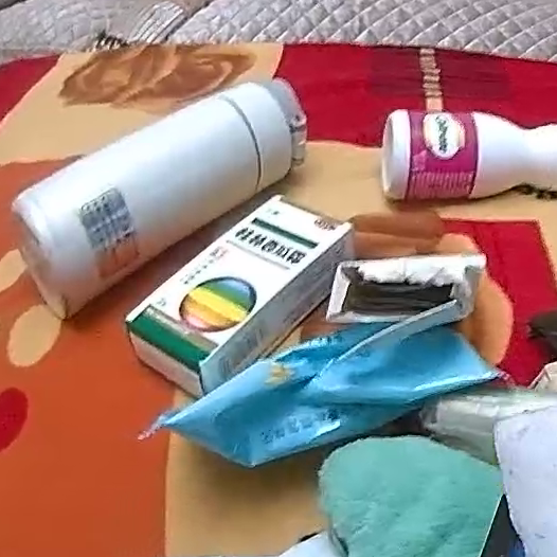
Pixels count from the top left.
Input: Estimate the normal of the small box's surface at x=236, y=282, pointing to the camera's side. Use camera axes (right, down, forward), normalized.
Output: [-0.11, -0.76, -0.64]
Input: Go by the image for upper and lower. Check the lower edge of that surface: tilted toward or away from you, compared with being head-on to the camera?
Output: toward me
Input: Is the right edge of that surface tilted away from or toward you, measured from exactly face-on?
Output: toward me
